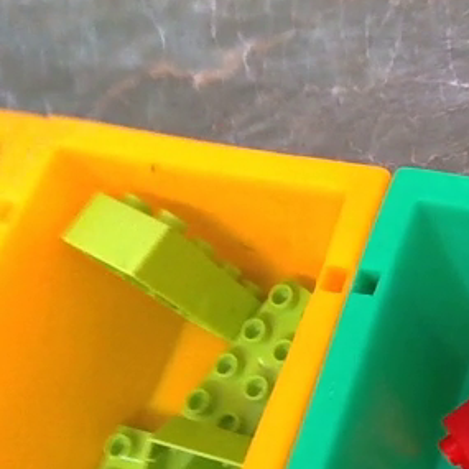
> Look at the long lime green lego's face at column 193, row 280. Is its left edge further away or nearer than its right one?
nearer
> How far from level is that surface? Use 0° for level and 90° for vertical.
88°
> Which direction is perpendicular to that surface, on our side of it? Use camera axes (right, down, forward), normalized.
[0.67, 0.33, -0.66]
